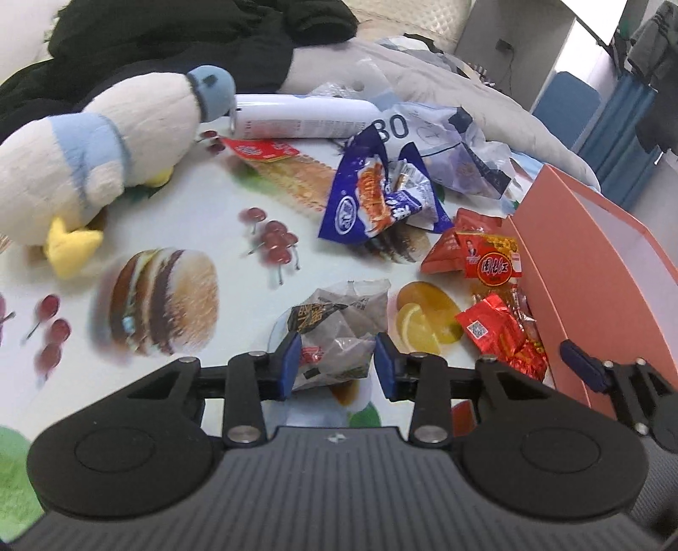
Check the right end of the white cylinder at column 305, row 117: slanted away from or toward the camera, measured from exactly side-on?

away

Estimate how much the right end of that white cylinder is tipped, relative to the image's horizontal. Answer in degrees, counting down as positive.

1

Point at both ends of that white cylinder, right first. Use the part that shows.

column 379, row 120 and column 231, row 119

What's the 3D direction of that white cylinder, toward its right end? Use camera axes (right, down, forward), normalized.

[0.90, -0.17, 0.41]

